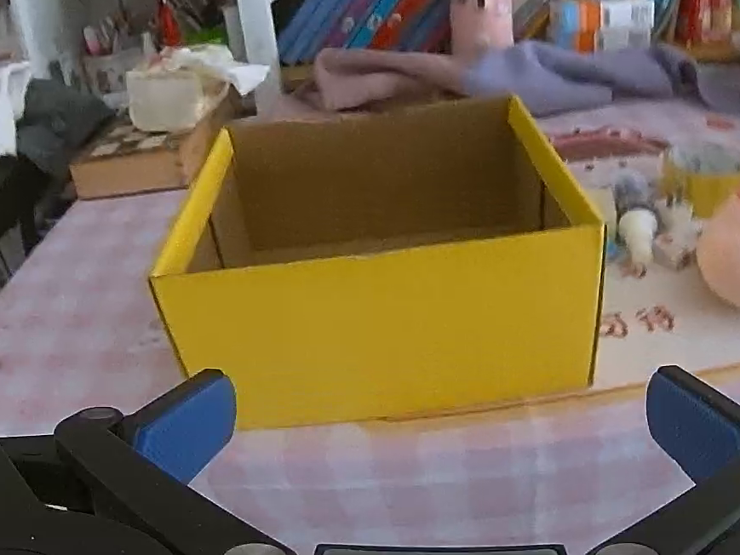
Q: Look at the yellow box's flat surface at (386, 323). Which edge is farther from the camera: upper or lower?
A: The lower edge.
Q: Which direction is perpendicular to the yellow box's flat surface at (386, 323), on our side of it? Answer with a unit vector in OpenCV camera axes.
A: x=0.02, y=0.57, z=-0.82
